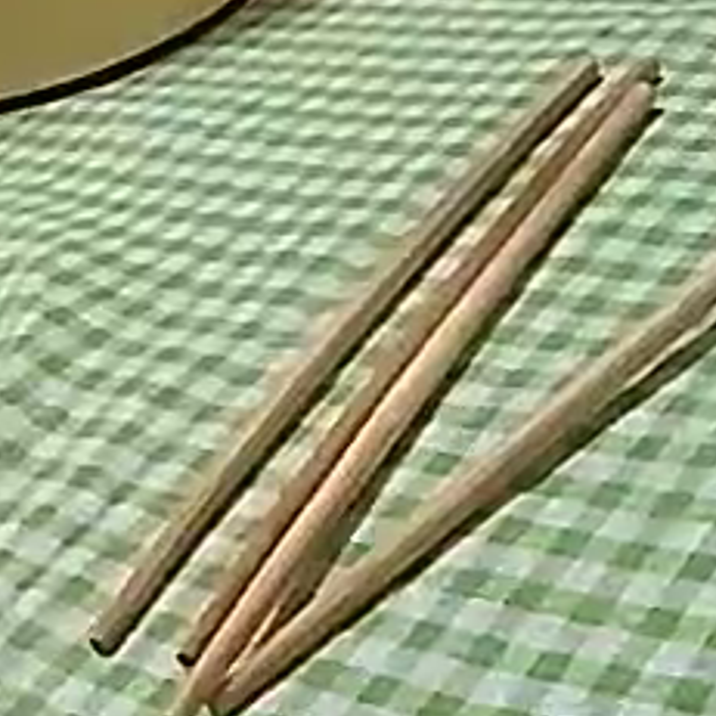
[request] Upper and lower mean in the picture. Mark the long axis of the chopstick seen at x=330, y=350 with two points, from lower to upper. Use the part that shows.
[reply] x=90, y=648 and x=588, y=64
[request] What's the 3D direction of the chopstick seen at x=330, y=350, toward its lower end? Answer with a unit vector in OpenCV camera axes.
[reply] x=-0.48, y=0.54, z=-0.69
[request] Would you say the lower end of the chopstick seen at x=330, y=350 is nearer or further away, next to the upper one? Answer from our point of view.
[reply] Nearer
